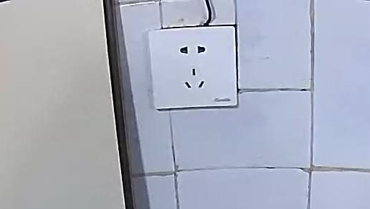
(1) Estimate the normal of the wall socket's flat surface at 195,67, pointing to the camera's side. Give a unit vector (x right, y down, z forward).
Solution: x=-0.05, y=0.24, z=-0.97
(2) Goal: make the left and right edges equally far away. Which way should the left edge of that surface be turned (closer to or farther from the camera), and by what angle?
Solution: Turn it 2 degrees closer to the camera.
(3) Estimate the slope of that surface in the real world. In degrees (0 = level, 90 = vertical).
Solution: 89 degrees.
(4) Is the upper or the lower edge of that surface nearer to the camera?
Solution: Upper.
